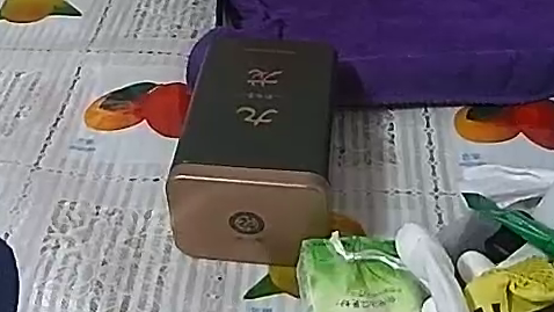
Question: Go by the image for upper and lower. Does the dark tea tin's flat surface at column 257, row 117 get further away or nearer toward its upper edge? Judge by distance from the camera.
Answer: Further away.

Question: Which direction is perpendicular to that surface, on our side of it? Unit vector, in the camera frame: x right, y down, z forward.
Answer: x=0.00, y=-0.71, z=-0.70

